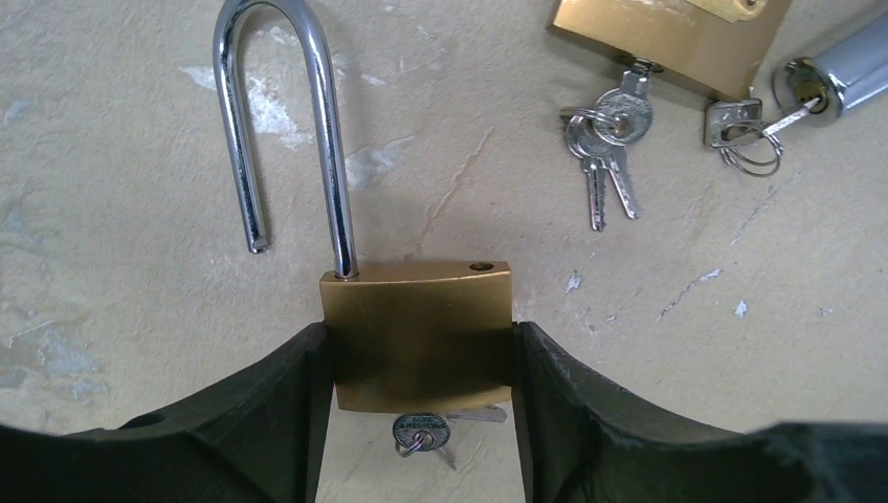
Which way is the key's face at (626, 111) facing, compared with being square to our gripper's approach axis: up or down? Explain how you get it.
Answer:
Normal (right, down, forward): [-0.09, 0.37, -0.92]
Fingers: [0.01, -0.73, 0.68]
Result: Up
